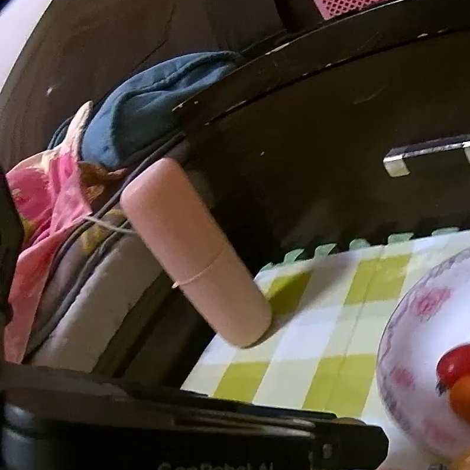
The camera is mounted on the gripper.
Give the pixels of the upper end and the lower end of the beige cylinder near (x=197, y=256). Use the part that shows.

(x=143, y=171) and (x=258, y=339)

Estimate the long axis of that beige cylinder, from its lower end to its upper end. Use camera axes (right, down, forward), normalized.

x=-0.52, y=-0.78, z=-0.34

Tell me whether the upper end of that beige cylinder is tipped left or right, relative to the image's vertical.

left

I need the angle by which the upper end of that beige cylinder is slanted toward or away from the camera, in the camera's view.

20 degrees toward the camera

